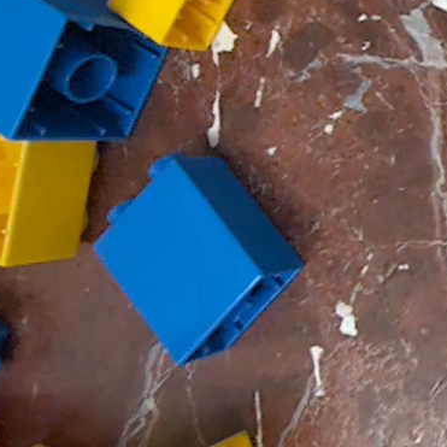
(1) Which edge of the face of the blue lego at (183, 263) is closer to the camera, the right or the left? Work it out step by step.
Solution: Normal (right, down, forward): x=-0.66, y=0.07, z=-0.75
Result: Right
